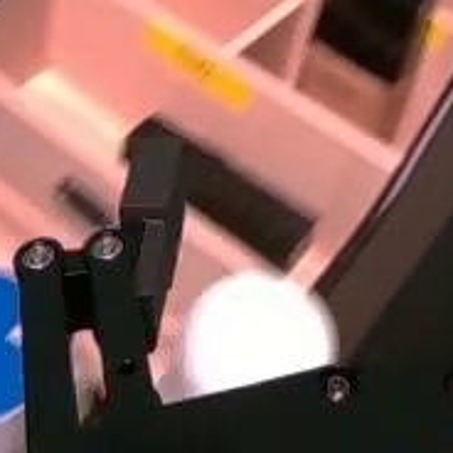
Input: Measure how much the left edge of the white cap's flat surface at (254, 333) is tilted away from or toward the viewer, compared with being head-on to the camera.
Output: Toward by 8 degrees
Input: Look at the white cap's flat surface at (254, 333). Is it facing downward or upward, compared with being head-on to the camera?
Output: Up
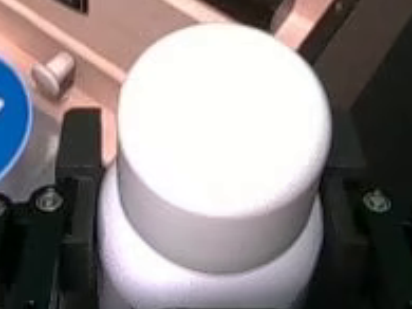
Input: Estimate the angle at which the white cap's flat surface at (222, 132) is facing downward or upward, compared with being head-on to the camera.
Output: Up by 34 degrees
